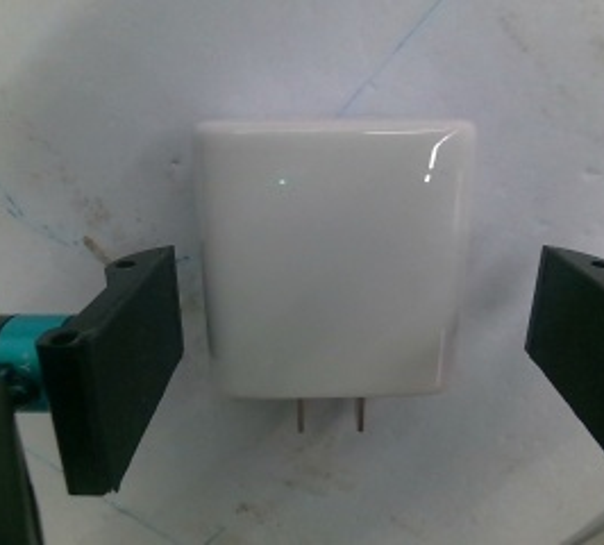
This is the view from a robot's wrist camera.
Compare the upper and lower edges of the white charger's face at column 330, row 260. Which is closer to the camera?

The upper edge

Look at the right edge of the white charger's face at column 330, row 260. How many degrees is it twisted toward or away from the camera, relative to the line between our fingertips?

0 degrees

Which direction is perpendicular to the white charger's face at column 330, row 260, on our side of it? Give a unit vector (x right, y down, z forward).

(-0.02, 0.29, -0.96)

